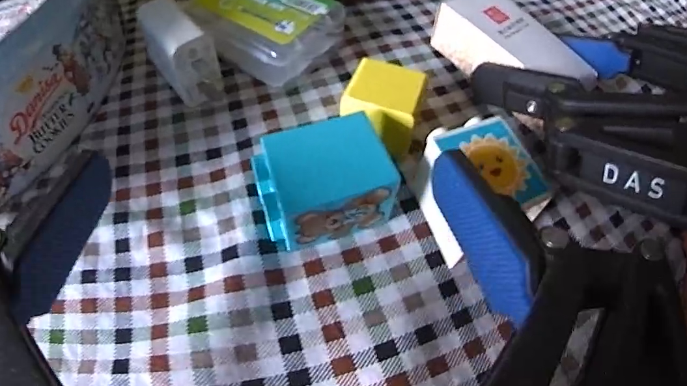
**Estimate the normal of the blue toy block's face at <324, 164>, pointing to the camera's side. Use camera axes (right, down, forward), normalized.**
x=0.04, y=-0.48, z=-0.87

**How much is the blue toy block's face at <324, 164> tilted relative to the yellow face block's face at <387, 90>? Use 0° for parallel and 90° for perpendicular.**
1°

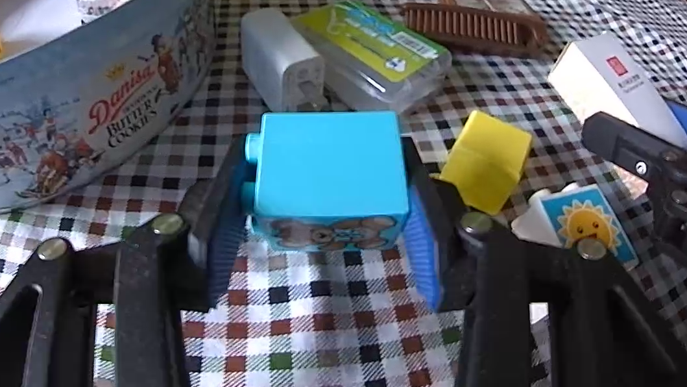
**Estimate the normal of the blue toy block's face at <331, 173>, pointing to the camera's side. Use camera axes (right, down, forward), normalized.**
x=0.02, y=-0.42, z=-0.91

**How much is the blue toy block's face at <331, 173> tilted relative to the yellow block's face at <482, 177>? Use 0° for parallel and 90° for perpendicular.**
74°

